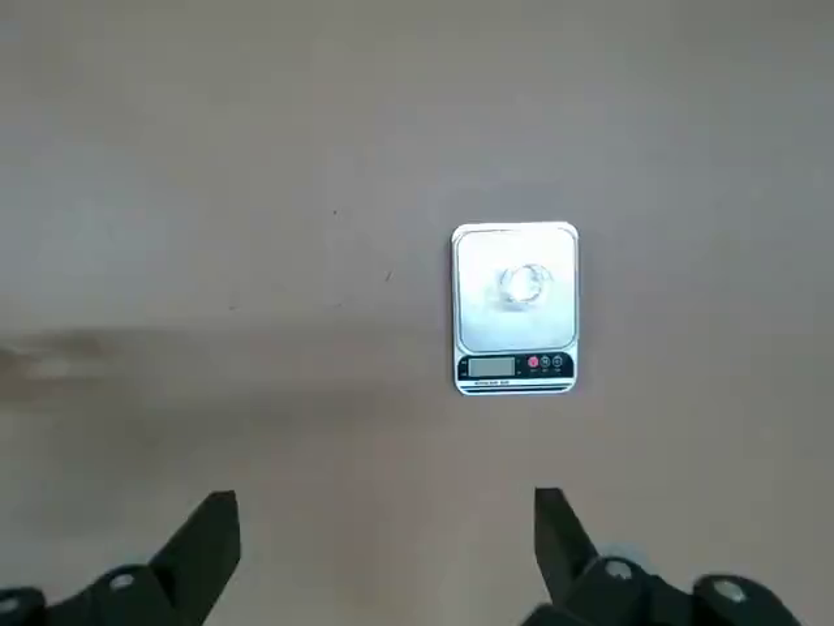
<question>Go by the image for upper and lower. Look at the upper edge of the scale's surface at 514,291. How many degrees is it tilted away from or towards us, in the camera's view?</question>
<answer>5 degrees towards</answer>
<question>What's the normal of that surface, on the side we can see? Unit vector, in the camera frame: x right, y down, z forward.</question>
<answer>[-0.02, 0.13, -0.99]</answer>
